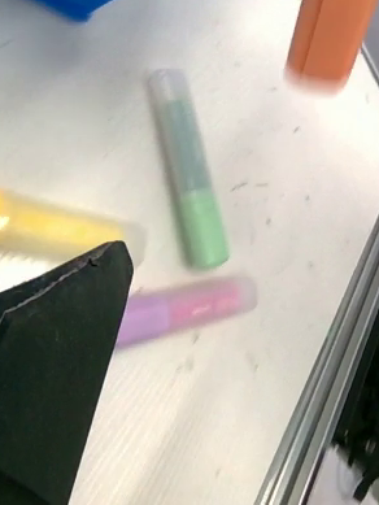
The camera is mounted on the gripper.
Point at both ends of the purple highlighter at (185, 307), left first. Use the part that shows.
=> (112, 327) and (255, 289)
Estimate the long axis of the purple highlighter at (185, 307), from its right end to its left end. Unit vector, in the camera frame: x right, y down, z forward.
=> (-0.72, 0.10, -0.69)
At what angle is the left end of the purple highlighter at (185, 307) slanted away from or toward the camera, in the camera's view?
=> Toward by 43°
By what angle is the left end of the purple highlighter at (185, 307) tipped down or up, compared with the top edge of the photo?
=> Down by 15°
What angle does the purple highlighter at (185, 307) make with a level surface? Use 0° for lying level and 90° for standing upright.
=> 4°
